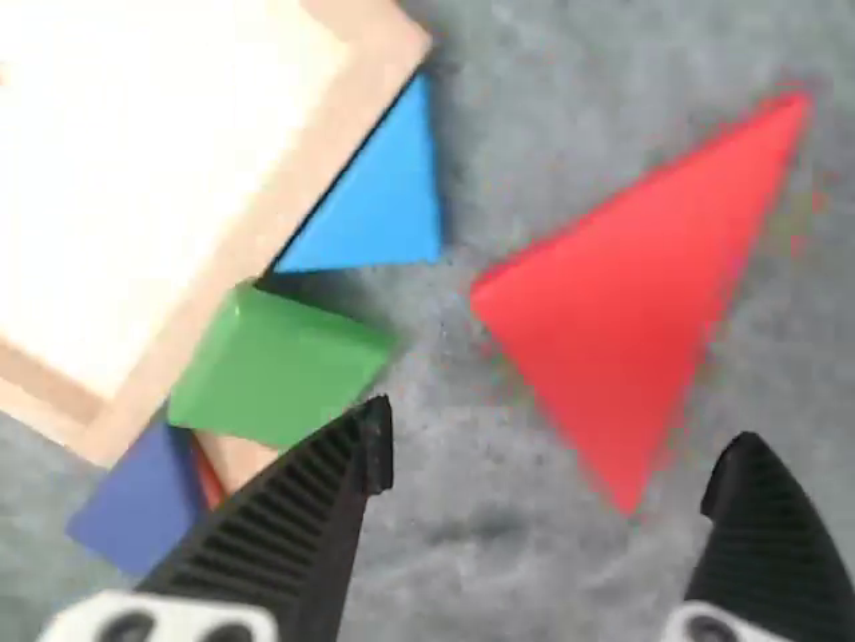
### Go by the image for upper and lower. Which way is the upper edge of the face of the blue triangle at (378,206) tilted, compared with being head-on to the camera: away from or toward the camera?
Toward the camera

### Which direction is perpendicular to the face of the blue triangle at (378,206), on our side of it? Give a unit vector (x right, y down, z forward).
[-0.01, 0.49, -0.87]

